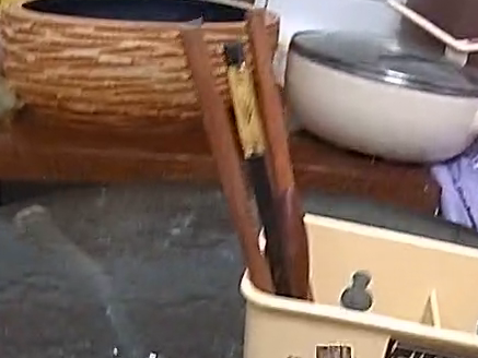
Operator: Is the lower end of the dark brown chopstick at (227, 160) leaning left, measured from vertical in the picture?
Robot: no
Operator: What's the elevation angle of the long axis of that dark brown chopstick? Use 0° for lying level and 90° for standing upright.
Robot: 68°
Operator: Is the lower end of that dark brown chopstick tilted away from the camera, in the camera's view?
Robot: yes
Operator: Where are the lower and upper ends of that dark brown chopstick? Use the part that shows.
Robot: (266, 295) and (190, 25)
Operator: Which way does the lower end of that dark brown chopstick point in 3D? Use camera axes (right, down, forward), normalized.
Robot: x=0.26, y=0.92, z=0.30
